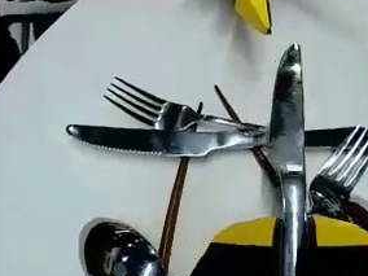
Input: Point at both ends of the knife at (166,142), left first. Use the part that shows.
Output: (66,136) and (267,142)
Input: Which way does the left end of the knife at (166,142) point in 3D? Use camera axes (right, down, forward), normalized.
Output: [-0.99, -0.01, 0.14]
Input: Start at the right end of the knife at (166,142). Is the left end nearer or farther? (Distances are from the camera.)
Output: Farther
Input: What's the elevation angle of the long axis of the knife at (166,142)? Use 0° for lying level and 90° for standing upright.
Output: 0 degrees
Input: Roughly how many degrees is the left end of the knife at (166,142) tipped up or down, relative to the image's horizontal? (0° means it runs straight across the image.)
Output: 2 degrees up
